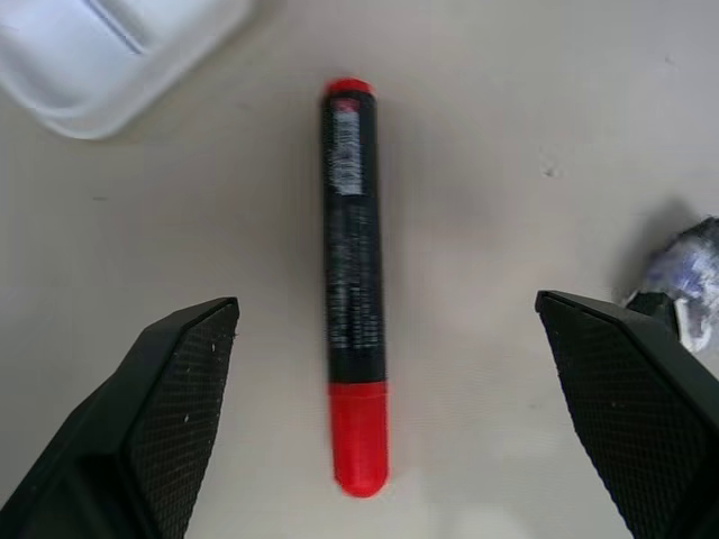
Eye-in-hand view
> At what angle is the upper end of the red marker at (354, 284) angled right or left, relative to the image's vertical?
2 degrees left
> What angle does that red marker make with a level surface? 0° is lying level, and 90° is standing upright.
2 degrees
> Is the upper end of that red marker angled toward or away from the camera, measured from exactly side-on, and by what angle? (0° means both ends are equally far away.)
0 degrees
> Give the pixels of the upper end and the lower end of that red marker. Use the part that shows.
(346, 78) and (361, 498)
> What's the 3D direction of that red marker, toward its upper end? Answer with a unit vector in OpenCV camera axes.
x=-0.04, y=-1.00, z=0.03
